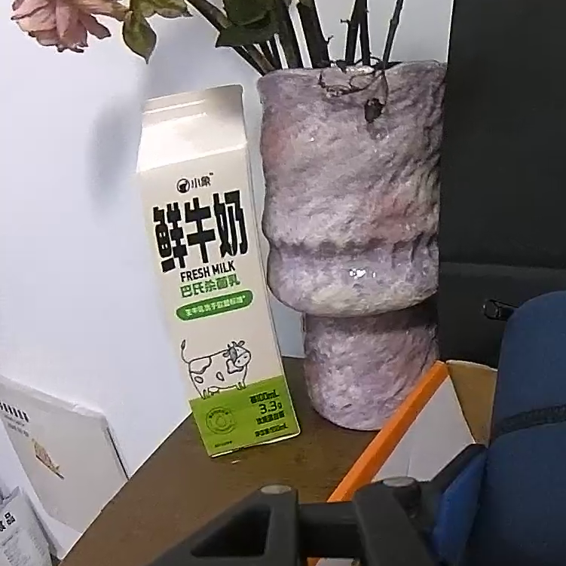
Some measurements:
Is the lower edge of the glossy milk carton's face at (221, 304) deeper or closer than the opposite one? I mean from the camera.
deeper
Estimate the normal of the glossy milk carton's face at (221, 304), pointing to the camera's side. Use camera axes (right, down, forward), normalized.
[0.10, 0.30, -0.95]
